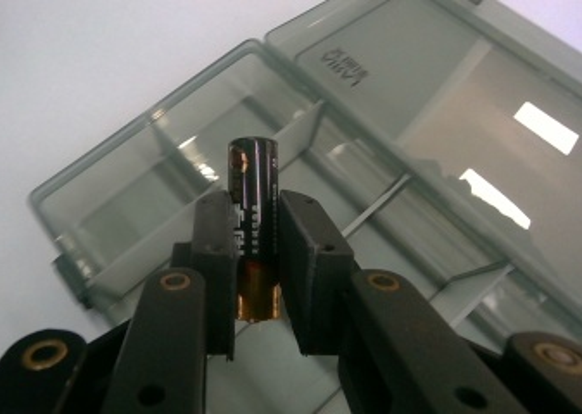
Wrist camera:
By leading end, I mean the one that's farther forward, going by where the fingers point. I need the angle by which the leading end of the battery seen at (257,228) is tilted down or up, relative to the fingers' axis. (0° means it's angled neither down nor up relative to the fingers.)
64 deg up
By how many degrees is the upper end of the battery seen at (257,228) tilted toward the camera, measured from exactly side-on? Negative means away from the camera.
-4
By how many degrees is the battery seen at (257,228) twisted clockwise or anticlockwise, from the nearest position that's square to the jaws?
1 deg anticlockwise
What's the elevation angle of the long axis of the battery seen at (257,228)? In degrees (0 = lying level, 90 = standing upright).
12 deg
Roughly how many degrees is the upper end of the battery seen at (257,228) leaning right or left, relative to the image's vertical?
2 deg left
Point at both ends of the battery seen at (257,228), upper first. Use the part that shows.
(254,138) and (259,321)
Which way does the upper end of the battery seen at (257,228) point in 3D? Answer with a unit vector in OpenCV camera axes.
[-0.04, -0.99, 0.13]
